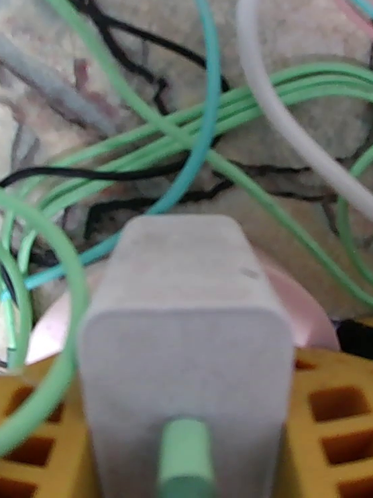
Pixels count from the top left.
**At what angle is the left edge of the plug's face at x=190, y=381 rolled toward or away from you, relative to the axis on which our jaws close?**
2° away from me

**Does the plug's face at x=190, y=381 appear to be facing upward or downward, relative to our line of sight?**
Downward

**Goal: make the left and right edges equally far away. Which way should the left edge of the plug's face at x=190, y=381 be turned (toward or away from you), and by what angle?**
Turn it 1° away from me

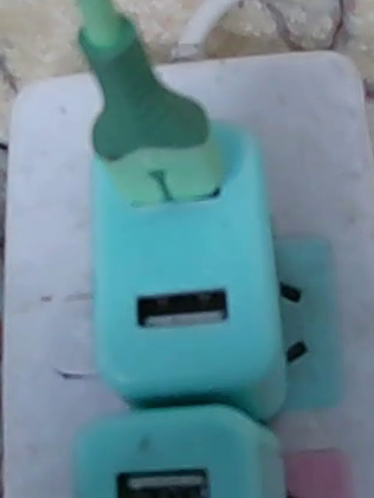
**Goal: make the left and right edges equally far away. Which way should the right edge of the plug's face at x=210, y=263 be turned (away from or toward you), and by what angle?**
Turn it 6° away from me

